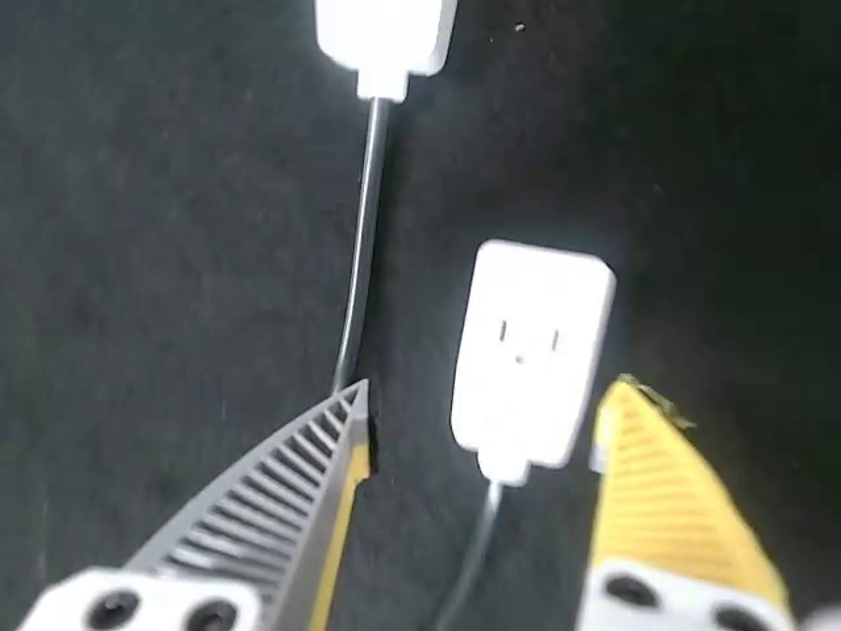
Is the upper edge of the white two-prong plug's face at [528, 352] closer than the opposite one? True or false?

True

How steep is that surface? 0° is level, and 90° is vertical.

3 degrees

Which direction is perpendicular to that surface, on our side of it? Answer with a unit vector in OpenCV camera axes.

[-0.27, 0.16, -0.95]

